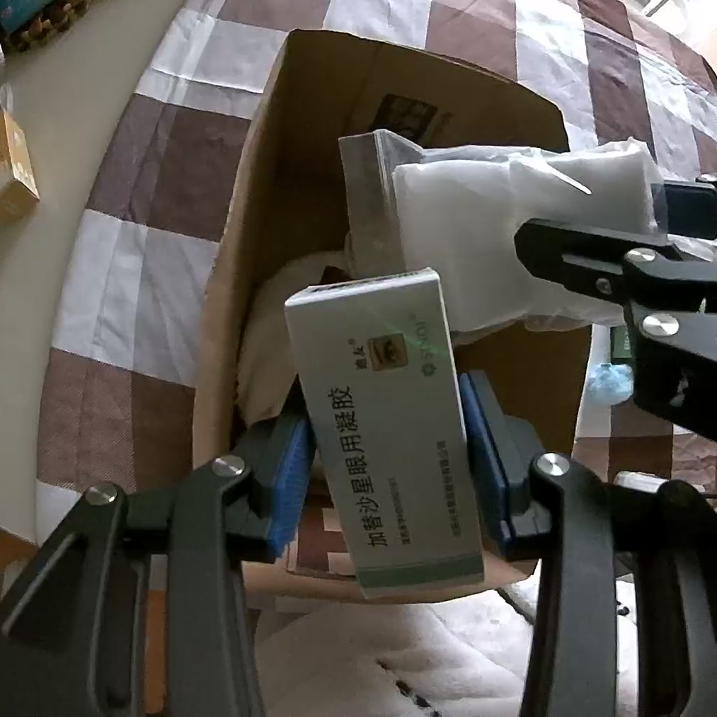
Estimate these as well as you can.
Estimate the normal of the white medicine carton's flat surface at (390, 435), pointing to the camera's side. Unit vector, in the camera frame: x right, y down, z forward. [-0.10, 0.23, -0.97]
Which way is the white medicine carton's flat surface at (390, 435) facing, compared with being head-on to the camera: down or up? down
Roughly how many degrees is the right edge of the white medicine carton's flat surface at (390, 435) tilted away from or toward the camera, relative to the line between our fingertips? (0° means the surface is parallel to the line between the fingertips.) 2° toward the camera
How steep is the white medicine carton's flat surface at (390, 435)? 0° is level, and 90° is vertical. 22°
